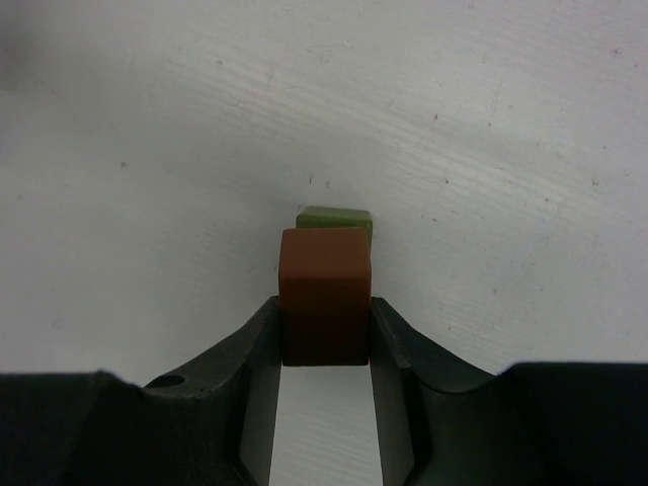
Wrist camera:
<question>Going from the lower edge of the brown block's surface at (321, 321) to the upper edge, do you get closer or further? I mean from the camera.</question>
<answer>Closer</answer>
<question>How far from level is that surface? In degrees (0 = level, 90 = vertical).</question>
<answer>8 degrees</answer>
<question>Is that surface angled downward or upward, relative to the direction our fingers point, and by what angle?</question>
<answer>Up by 31 degrees</answer>
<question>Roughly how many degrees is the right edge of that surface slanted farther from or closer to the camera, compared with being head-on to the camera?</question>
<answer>Closer by 2 degrees</answer>
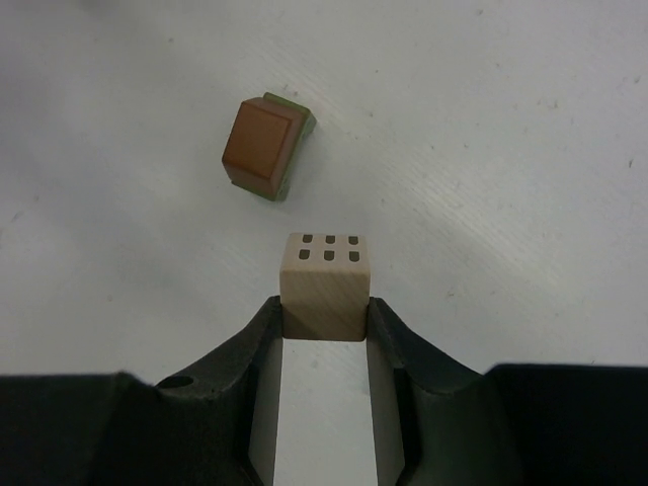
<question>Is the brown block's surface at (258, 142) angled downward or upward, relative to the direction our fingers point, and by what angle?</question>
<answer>Up by 44 degrees</answer>
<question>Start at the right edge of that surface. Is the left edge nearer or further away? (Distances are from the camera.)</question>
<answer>Further away</answer>
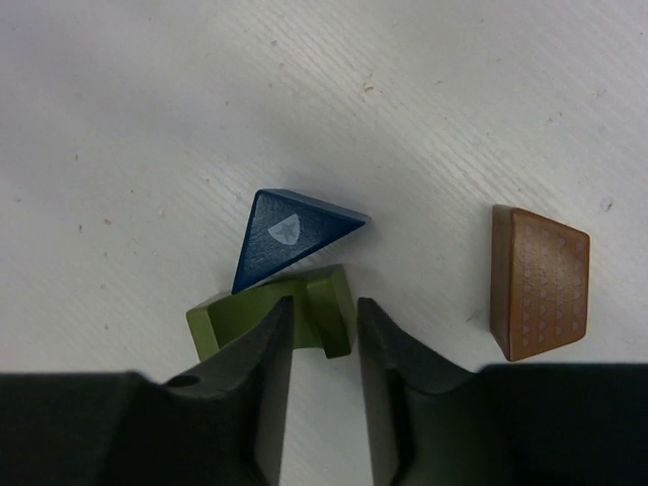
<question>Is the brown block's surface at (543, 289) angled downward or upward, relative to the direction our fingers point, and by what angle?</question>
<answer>Up by 42 degrees</answer>
